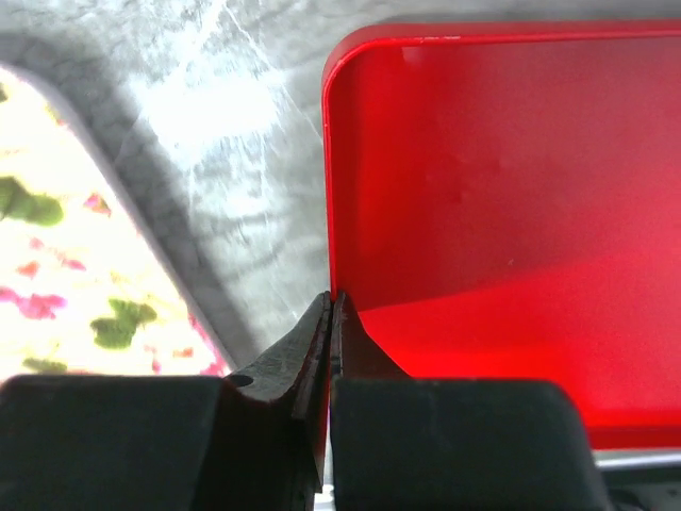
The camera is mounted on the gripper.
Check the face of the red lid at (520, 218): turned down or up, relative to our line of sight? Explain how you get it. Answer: Normal (right, down, forward): (-0.03, 0.60, -0.80)
Result: Down.
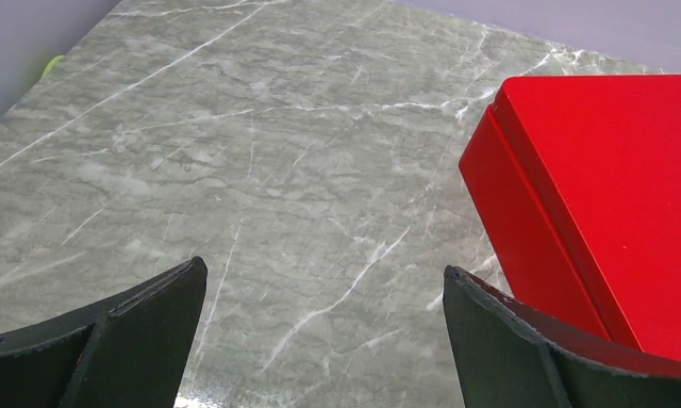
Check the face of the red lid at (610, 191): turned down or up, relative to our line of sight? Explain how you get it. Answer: Normal (right, down, forward): (0.11, -0.55, -0.83)
Result: Up.
